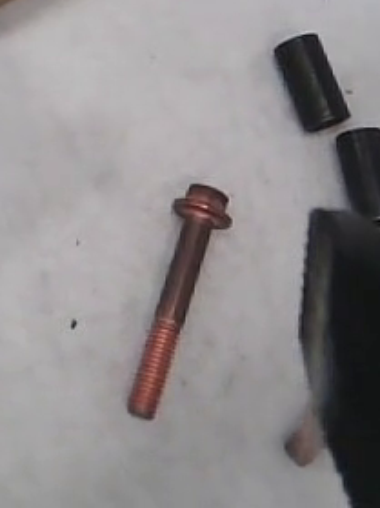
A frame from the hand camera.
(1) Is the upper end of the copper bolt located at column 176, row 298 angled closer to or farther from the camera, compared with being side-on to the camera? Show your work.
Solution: Ends: upper column 208, row 186; lower column 142, row 418
Axis, lower to upper (right, down, forward): (0.29, -0.92, 0.28)
Result: farther
